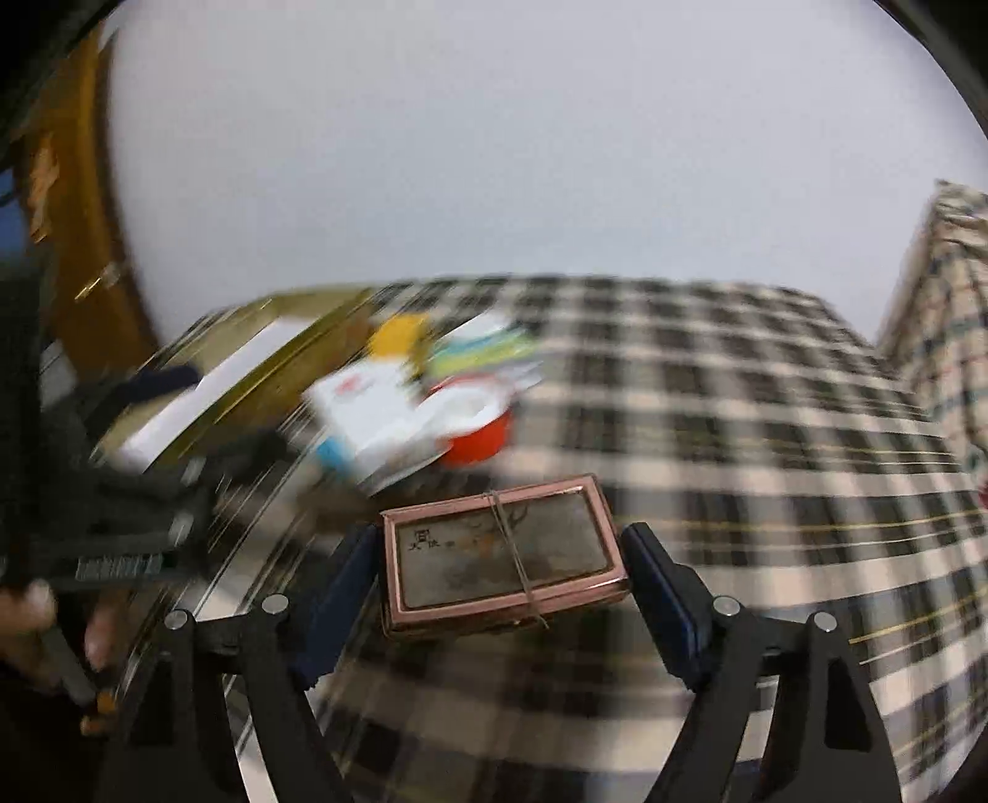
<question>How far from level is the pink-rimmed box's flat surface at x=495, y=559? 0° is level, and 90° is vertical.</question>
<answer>10°</answer>
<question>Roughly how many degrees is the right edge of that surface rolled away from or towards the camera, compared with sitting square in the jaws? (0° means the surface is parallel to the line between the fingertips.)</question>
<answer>towards the camera by 3°</answer>
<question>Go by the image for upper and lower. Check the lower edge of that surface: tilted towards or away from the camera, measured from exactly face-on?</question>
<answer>towards the camera</answer>
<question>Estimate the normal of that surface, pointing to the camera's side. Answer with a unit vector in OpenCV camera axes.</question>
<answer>(-0.05, -0.69, -0.72)</answer>
